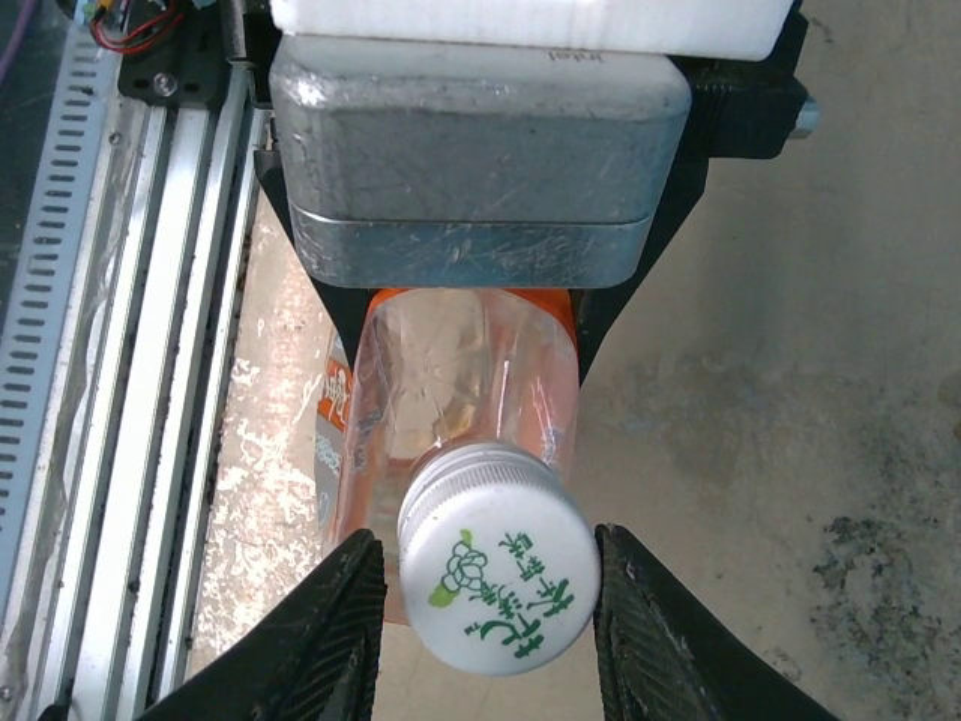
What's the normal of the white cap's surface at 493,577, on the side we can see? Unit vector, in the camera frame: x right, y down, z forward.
x=0.06, y=0.13, z=-0.99

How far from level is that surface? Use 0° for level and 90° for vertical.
16°

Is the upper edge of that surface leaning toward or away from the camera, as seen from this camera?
toward the camera

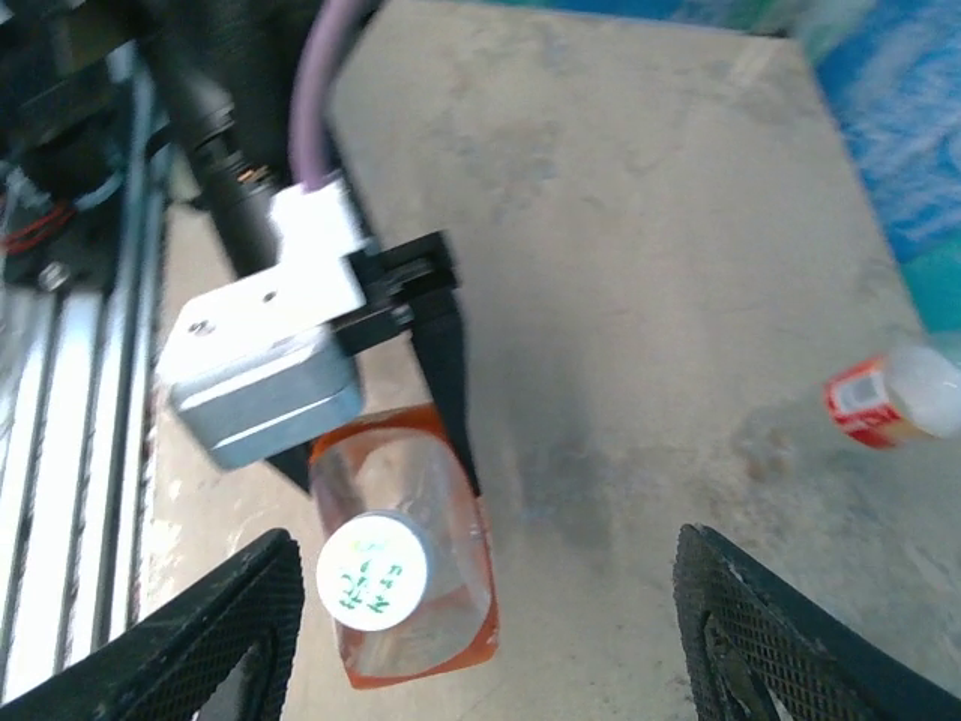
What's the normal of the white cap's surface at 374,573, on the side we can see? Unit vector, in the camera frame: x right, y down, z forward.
x=0.04, y=-0.17, z=-0.98

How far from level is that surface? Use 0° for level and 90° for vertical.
16°

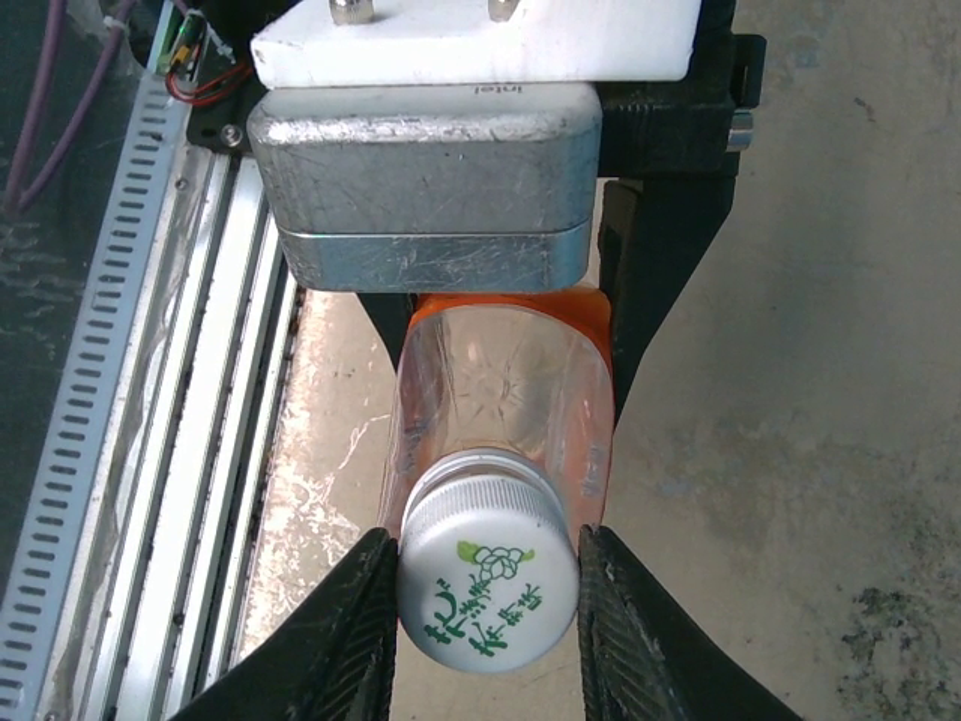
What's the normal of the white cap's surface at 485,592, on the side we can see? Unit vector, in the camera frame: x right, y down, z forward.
x=-0.01, y=0.21, z=-0.98

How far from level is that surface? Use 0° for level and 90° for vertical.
21°

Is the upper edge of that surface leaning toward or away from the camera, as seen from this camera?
toward the camera

